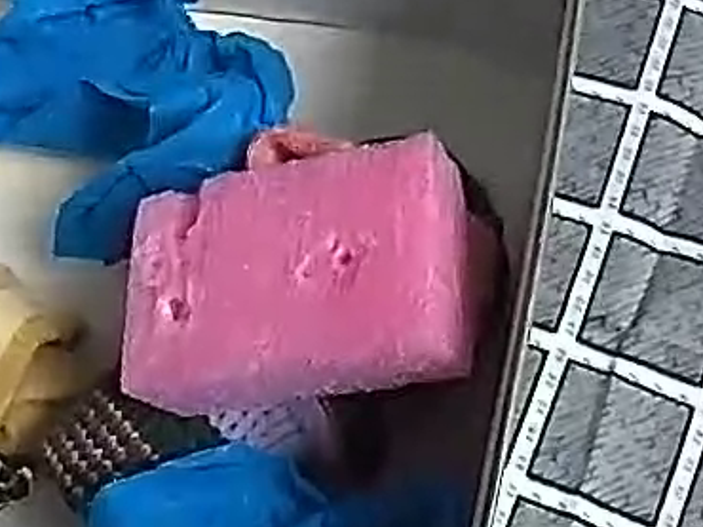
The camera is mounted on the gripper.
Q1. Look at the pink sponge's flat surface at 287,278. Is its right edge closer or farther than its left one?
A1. closer

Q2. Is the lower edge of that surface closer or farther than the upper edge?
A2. closer

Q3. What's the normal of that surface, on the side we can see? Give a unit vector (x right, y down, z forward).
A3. [-0.37, -0.35, -0.86]

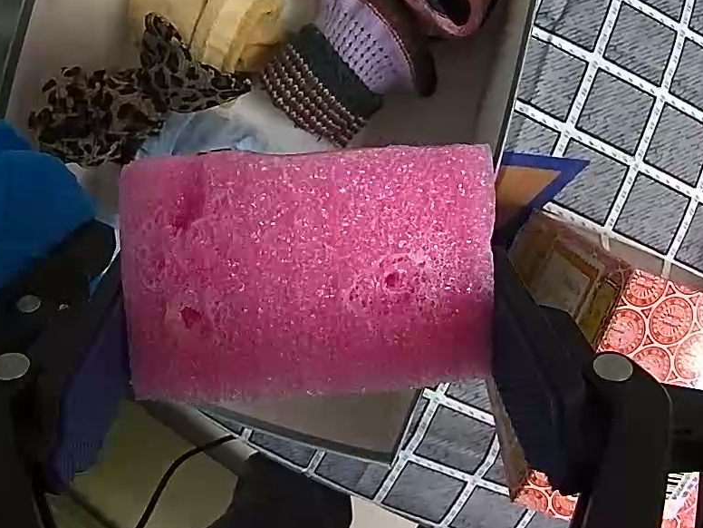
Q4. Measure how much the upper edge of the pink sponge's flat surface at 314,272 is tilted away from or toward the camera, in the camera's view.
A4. 7° toward the camera

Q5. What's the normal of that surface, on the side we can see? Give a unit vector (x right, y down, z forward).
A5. [0.08, 0.10, -0.99]

